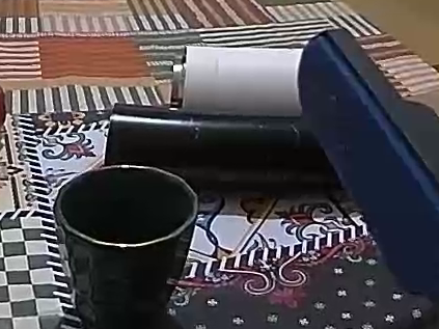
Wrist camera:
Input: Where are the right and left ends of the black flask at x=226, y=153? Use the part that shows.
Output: x=345, y=168 and x=107, y=130
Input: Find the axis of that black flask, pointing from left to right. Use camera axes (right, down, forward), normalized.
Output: [0.98, 0.19, 0.11]
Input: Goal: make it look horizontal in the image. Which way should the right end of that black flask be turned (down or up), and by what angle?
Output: Turn it 9 degrees up
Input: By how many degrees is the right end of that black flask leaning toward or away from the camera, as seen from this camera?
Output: 7 degrees away
